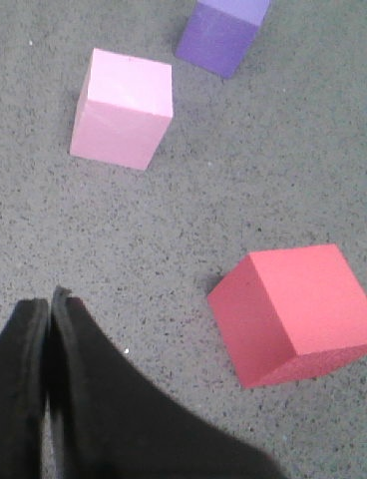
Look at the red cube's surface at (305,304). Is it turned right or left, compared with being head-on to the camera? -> right
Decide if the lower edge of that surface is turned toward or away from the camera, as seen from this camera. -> toward
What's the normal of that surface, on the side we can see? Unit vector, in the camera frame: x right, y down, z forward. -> [0.33, -0.56, -0.76]
